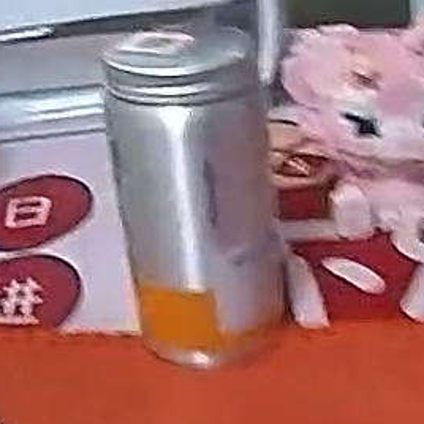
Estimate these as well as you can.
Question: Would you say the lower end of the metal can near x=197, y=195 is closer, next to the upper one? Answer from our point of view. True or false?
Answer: false

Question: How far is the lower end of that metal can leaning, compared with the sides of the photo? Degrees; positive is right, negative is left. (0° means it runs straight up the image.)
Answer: 6

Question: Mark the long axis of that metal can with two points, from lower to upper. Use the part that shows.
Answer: x=212, y=363 and x=179, y=28

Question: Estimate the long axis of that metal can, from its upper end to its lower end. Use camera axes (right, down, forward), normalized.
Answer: x=0.07, y=0.91, z=0.41

